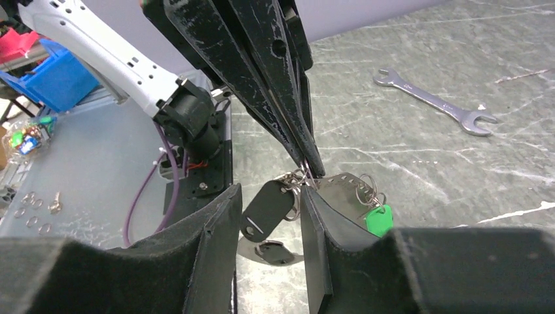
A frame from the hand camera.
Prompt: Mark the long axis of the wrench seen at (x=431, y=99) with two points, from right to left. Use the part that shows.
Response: (x=492, y=131) and (x=377, y=71)

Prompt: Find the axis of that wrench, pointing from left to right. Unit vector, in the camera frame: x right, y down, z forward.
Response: (0.54, 0.57, -0.61)

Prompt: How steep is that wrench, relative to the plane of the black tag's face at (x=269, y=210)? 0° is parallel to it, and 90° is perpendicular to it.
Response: 43 degrees.

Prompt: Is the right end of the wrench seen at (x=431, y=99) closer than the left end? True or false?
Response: True.

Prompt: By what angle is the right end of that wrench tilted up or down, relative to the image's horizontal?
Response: 28 degrees down.

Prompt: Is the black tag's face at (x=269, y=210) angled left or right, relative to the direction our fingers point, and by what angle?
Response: 1 degree left.

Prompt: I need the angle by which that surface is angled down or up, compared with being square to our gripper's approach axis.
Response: 41 degrees up.

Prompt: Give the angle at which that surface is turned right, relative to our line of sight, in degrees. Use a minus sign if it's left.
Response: -3

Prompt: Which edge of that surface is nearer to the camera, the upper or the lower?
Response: Upper.

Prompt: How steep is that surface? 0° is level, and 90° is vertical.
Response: 47 degrees.

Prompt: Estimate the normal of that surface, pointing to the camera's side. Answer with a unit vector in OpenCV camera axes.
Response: (-0.03, 0.17, -0.99)

